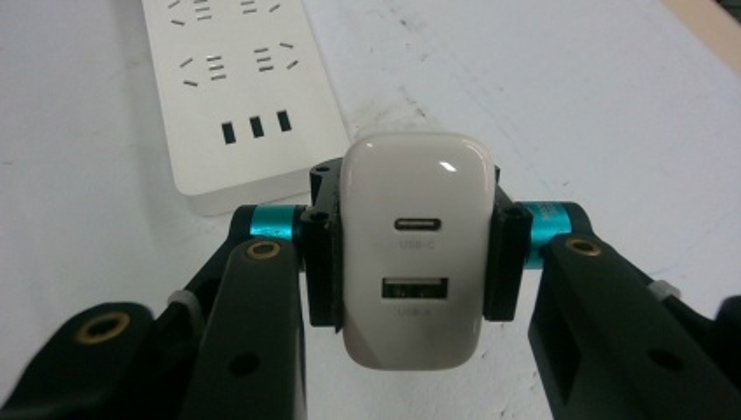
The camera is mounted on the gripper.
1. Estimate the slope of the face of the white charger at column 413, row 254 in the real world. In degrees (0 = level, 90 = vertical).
33 degrees
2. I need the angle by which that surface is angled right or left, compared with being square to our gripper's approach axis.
1 degree left
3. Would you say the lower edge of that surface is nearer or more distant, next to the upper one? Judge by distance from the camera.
More distant
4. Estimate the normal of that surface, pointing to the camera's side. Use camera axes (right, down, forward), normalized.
[0.00, 0.20, -0.98]
